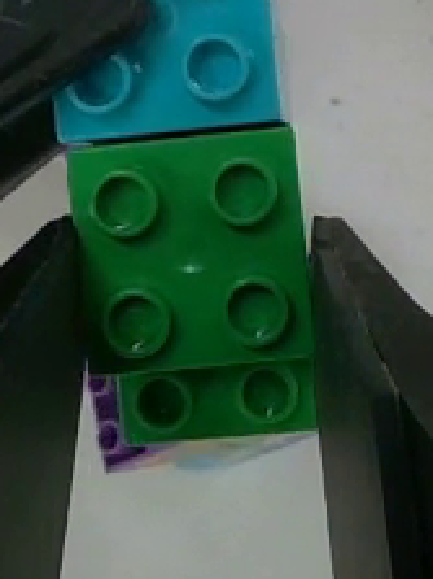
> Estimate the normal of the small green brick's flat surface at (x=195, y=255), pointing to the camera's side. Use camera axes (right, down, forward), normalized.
[-0.07, 0.24, -0.97]
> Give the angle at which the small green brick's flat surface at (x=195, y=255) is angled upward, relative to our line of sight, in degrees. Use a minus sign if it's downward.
-12
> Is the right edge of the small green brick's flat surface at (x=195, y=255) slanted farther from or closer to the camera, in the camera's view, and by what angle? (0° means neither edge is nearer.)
Closer to the camera by 5 degrees
